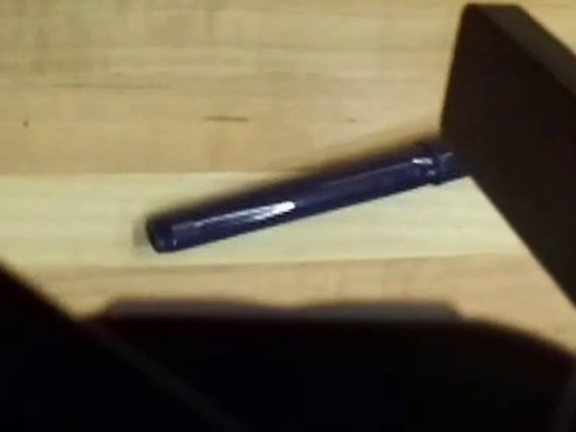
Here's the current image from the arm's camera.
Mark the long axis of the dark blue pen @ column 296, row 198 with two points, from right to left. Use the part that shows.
column 457, row 154 and column 145, row 239
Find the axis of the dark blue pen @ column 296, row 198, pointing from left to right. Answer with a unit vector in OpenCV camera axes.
(0.83, -0.26, 0.50)
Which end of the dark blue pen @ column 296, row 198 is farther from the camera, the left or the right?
The right end
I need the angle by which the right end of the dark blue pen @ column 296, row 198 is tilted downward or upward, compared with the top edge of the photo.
15 deg upward
